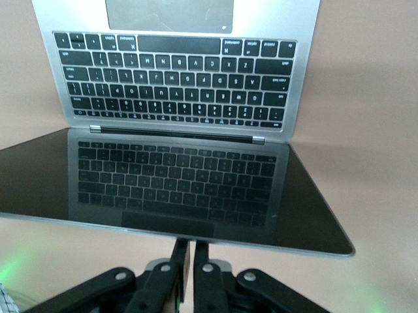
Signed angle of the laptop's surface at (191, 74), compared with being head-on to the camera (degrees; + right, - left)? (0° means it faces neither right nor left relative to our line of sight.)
-10
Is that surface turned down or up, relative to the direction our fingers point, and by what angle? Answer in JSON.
{"direction": "down", "degrees": 24}
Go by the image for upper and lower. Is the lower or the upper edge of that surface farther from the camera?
lower
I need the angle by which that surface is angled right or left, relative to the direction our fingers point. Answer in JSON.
{"direction": "left", "degrees": 7}
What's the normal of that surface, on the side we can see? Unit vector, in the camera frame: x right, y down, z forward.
[-0.11, 0.50, -0.86]
